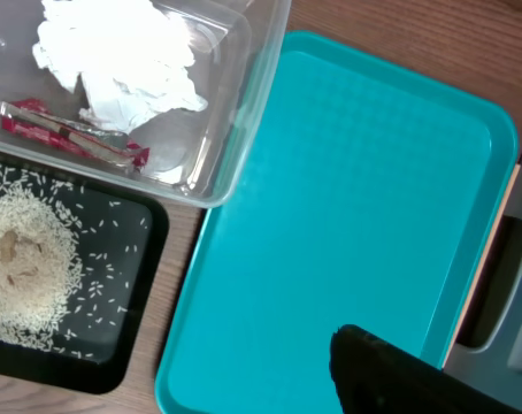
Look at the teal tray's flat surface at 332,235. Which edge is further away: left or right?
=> right
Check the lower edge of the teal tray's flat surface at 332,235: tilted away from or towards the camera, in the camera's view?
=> away
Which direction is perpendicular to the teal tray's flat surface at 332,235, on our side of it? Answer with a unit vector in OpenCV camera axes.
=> [0.38, 0.08, -0.92]
